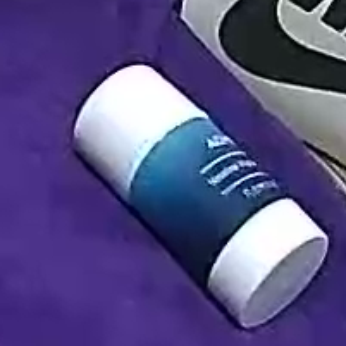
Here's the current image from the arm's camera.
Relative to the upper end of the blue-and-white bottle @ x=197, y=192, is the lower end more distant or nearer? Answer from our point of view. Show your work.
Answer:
Ends: lower x=297, y=300; upper x=92, y=89
Axis, upper to lower (right, down, forward): x=0.65, y=0.64, z=-0.41
Result: nearer
